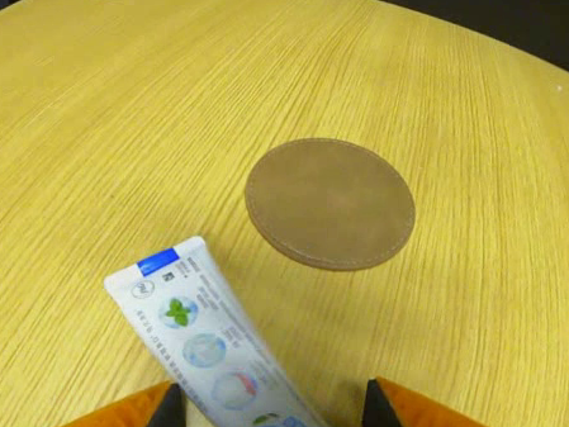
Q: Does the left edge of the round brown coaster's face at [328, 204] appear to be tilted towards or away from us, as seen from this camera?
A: towards us
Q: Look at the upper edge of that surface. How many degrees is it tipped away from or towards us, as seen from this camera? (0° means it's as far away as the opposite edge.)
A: 38° away from us
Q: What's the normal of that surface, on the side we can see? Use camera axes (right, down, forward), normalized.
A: (0.11, -0.59, -0.80)
